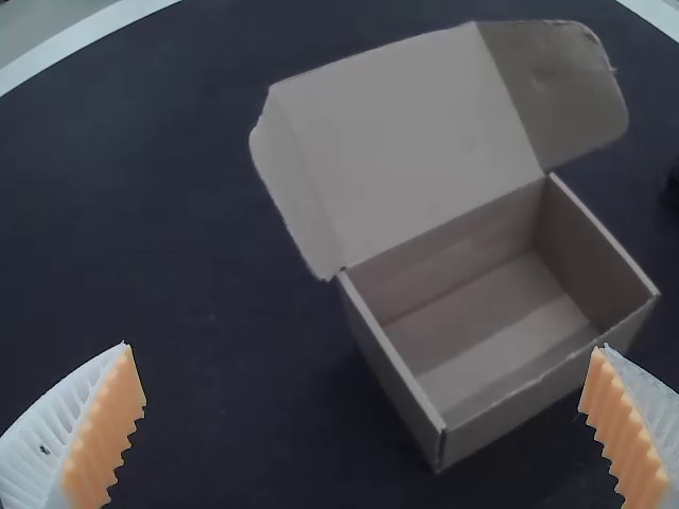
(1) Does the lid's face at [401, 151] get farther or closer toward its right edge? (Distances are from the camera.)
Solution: farther
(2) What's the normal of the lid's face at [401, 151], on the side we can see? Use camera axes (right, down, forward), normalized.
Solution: (0.21, 0.03, -0.98)
